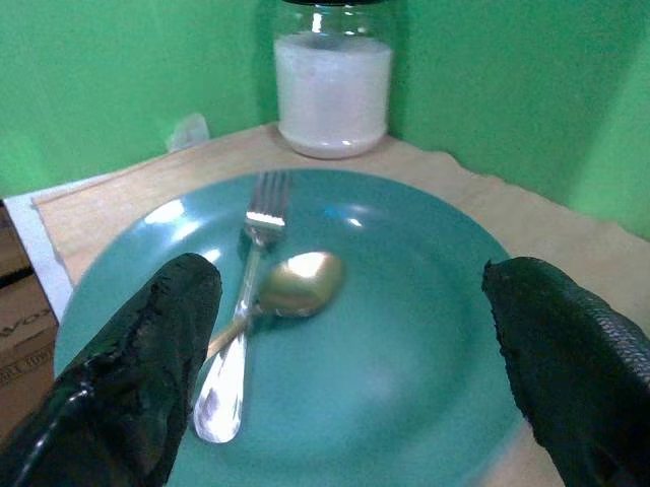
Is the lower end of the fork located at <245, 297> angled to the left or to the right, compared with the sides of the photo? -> To the left
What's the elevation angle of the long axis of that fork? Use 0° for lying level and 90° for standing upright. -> 1°
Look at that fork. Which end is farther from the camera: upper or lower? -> The upper end
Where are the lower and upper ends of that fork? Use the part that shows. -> <211, 442> and <276, 169>
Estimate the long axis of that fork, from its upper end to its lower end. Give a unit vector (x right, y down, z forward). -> [-0.03, 0.66, -0.75]
